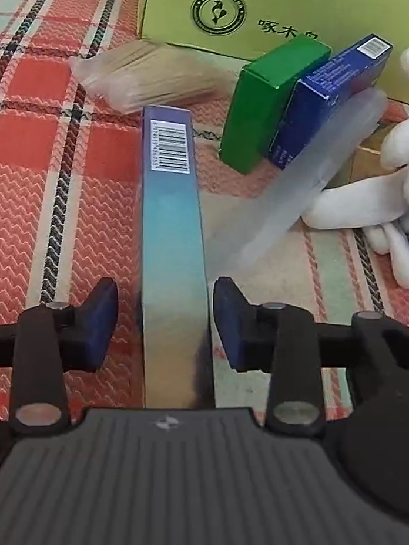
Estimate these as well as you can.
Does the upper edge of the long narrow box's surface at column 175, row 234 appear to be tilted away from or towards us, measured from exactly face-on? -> away
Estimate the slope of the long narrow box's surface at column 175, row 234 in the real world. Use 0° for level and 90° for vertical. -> 4°
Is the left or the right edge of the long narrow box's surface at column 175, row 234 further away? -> right
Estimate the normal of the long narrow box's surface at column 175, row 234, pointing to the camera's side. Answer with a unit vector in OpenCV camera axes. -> [0.25, -0.41, -0.88]
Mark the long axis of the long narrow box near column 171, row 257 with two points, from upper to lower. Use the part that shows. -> column 166, row 105 and column 177, row 409
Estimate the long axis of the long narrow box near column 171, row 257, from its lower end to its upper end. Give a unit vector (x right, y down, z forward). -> [-0.07, -0.91, 0.42]
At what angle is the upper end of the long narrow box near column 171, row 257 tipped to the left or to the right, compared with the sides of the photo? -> 2° left
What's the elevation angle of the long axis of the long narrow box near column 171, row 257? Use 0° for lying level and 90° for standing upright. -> 2°
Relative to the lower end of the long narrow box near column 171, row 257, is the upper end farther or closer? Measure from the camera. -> farther
